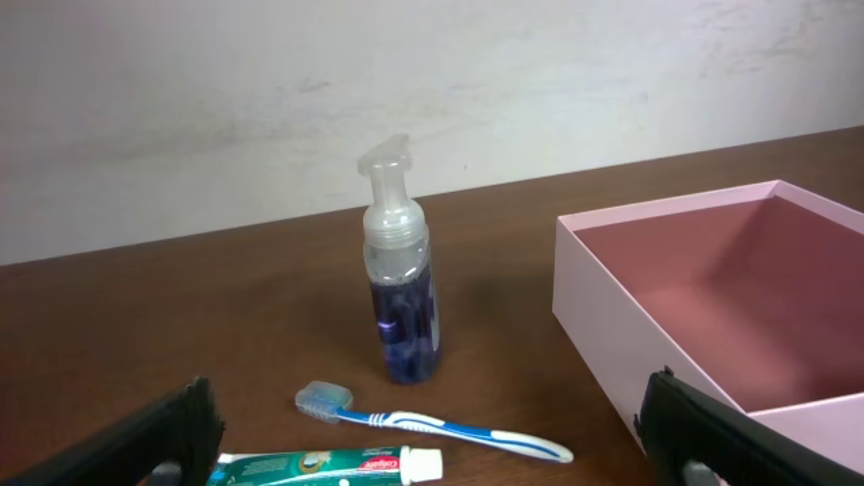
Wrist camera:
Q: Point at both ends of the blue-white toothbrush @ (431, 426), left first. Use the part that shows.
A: (295, 400) and (572, 453)
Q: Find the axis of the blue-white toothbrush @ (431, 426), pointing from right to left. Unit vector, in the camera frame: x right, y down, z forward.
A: [-0.95, -0.06, 0.30]
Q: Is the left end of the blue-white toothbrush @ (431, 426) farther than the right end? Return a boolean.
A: True
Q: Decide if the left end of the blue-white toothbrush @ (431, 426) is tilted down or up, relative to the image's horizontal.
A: Up
